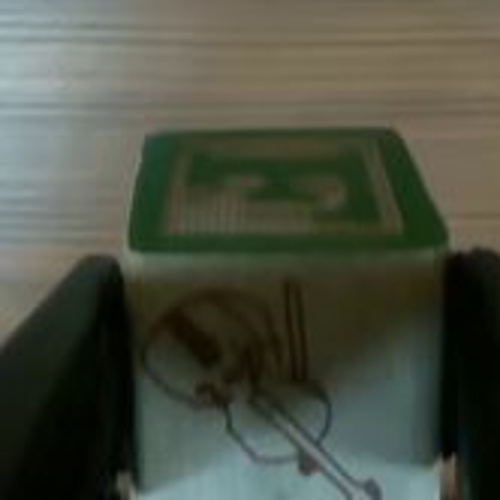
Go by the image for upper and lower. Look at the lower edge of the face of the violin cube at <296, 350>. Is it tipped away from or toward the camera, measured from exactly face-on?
away from the camera
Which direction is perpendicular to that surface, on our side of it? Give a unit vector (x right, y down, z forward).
[-0.02, 0.47, -0.88]
